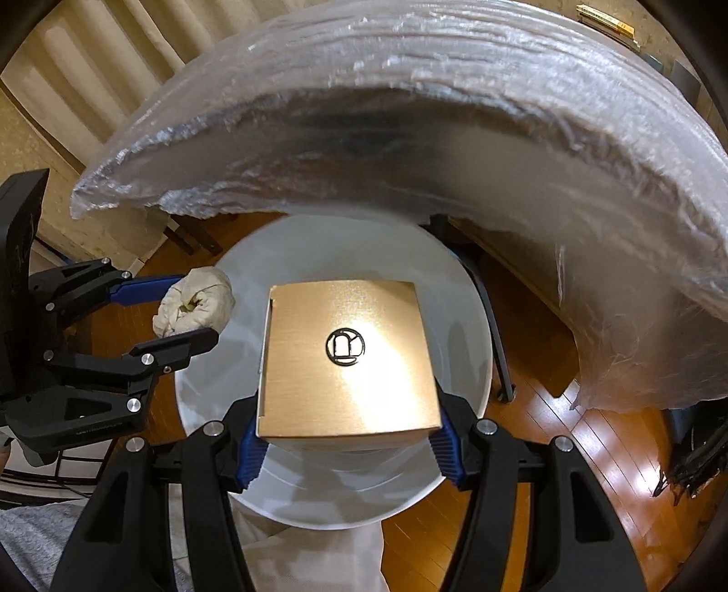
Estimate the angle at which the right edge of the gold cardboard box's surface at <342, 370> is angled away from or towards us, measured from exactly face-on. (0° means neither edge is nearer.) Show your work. Normal (right, down, forward): x=0.01, y=-0.56, z=-0.83
Result: 4 degrees towards.
